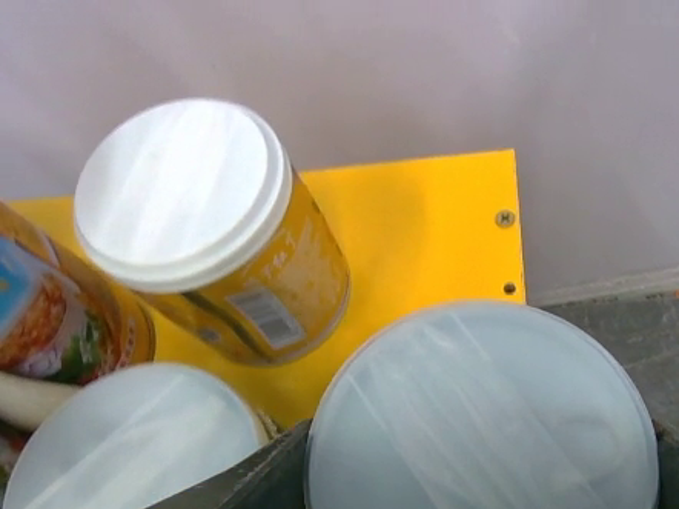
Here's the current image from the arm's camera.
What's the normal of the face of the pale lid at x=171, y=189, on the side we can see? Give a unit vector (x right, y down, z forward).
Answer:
(-0.29, -0.51, -0.81)
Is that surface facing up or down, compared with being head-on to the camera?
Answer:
up
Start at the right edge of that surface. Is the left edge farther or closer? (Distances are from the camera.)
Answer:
farther
